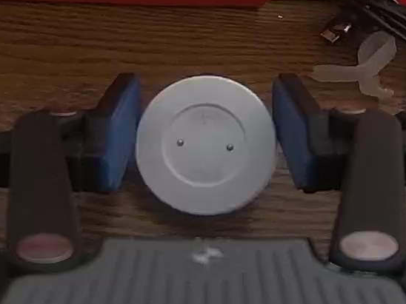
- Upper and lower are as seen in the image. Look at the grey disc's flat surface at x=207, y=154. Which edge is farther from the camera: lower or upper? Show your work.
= Normal (right, down, forward): (-0.04, 0.19, -0.98)
Result: lower
